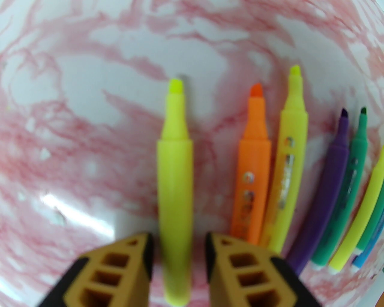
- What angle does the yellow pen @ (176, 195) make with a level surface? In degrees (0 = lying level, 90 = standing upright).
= 1°
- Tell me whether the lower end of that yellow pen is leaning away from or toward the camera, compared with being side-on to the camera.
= away
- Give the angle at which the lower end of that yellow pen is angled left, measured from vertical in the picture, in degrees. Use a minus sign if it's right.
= -1
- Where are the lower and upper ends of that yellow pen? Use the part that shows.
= (178, 305) and (175, 79)
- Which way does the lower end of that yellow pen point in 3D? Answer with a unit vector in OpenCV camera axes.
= [0.01, 1.00, 0.08]
